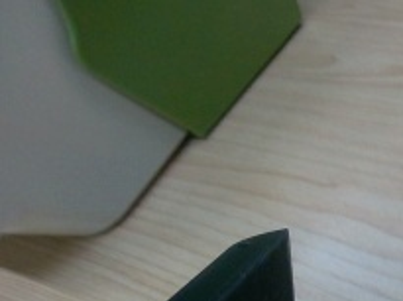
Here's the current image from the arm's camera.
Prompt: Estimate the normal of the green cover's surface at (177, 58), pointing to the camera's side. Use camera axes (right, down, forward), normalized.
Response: x=0.73, y=0.14, z=-0.67

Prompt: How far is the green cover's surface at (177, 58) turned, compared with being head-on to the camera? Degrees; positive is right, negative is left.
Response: 45

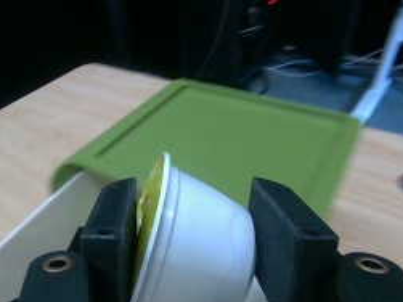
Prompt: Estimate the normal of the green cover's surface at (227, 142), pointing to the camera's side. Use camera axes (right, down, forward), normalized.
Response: x=0.00, y=-0.82, z=-0.57

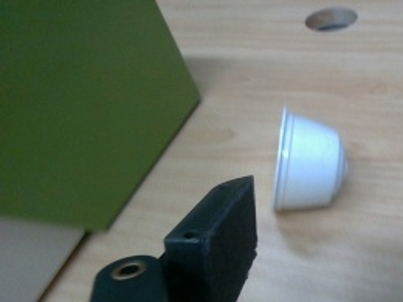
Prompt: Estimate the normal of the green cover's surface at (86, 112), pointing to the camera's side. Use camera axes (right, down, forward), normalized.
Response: x=0.83, y=0.06, z=-0.56

